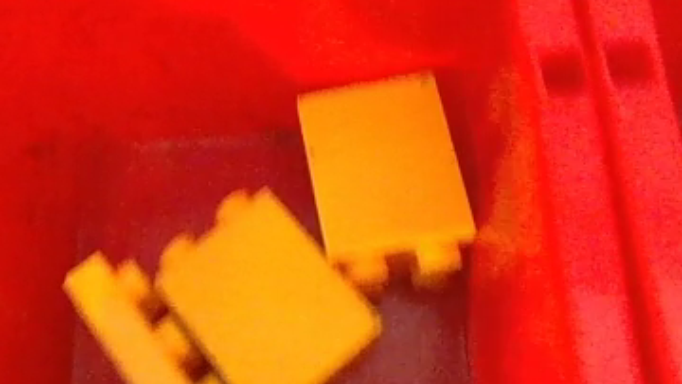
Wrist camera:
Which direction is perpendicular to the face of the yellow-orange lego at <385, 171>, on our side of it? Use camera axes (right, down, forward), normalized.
x=-0.03, y=-0.36, z=-0.93
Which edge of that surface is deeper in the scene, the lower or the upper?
the upper edge
